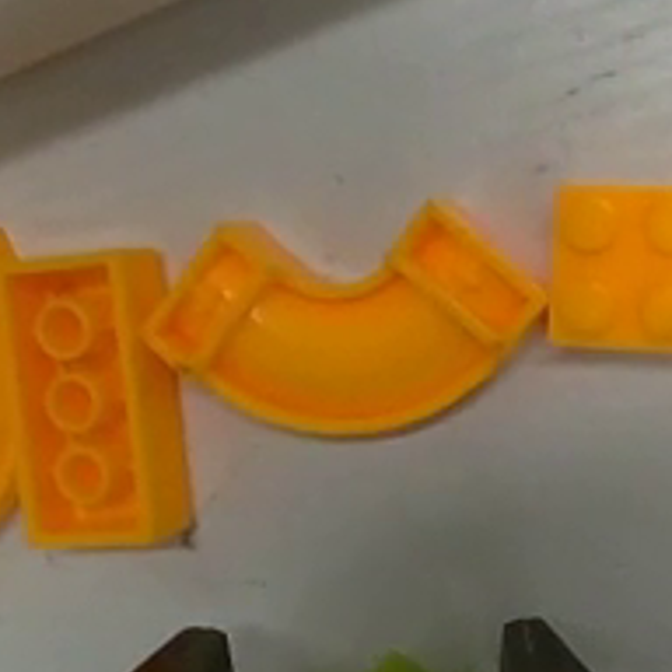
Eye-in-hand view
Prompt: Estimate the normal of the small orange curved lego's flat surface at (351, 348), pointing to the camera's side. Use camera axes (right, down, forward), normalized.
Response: x=-0.33, y=0.13, z=-0.93

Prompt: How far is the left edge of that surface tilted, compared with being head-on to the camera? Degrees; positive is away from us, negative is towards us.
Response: 19

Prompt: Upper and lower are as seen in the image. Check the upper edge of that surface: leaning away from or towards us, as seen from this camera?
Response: Towards

